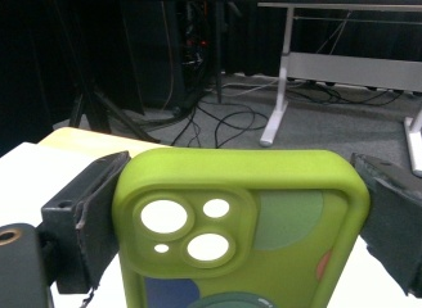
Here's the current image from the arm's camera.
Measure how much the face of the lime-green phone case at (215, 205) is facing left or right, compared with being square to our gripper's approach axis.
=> 4° right.
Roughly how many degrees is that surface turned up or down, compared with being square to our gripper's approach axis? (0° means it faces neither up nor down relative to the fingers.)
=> 7° down.
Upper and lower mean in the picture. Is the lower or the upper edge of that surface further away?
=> Lower.
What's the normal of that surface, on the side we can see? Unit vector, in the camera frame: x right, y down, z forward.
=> [0.08, 0.43, -0.90]
